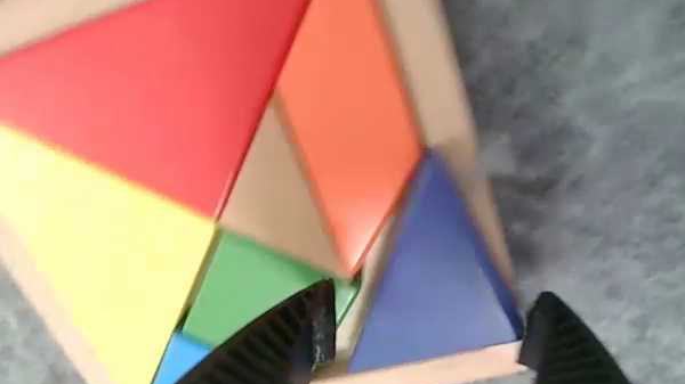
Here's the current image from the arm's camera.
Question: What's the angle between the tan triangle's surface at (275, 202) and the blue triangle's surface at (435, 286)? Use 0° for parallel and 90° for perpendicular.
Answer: 2 degrees

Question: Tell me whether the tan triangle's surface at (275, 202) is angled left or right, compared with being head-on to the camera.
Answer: Left

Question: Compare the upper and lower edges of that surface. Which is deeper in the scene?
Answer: Lower

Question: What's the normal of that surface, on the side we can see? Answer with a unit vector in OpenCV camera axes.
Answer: x=-0.18, y=0.36, z=-0.91

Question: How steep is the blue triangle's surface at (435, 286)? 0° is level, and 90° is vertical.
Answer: 3 degrees

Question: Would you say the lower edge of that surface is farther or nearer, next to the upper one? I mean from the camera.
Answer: Farther

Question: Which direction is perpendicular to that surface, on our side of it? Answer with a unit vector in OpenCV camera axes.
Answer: x=-0.21, y=0.37, z=-0.91

